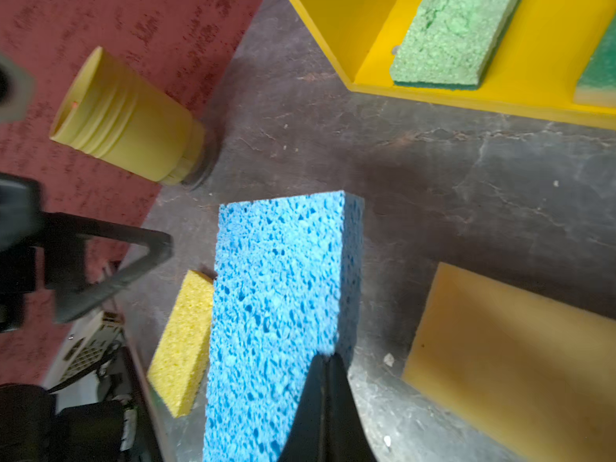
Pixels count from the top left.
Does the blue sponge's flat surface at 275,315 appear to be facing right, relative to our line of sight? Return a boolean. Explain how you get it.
Normal (right, down, forward): (-0.64, -0.11, -0.76)
Result: False
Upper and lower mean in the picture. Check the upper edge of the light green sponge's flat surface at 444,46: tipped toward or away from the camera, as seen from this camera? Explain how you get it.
Normal (right, down, forward): (-0.62, -0.26, -0.74)
Result: Away
